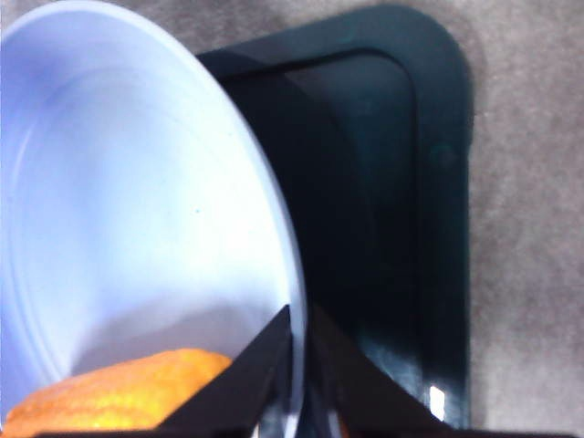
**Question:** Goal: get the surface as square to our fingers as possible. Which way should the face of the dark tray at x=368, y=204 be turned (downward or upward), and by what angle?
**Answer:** Turn it 13 degrees downward

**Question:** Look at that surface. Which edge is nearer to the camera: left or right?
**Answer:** The right edge

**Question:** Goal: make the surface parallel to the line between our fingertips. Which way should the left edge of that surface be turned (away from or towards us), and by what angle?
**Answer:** Turn it 33 degrees towards us

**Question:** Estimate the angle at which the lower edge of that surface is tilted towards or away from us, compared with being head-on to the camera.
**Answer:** 5 degrees away from us

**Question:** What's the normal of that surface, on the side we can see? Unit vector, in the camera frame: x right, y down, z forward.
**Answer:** (-0.55, 0.11, -0.83)

